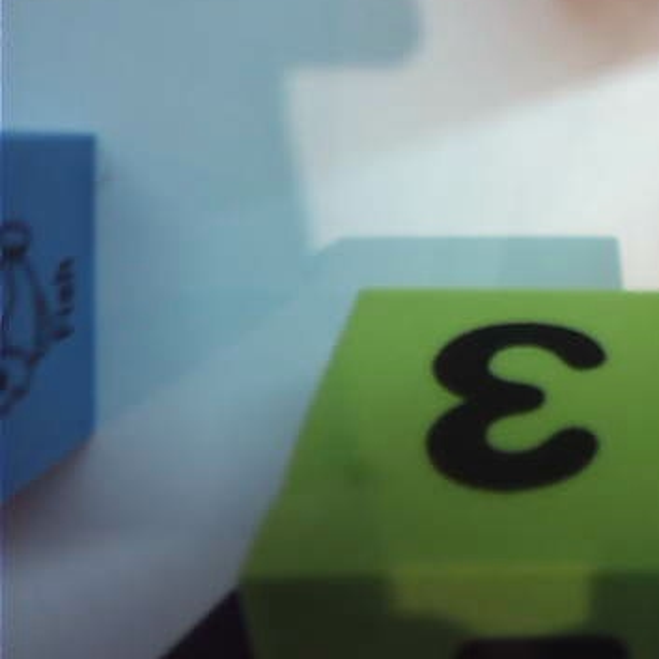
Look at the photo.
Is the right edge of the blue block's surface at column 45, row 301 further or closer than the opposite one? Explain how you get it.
Normal (right, down, forward): (0.98, 0.04, -0.18)
Result: Further.
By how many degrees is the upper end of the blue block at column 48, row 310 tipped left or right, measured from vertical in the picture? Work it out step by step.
Ends: upper column 46, row 133; lower column 51, row 493
Result: 1 degree left.
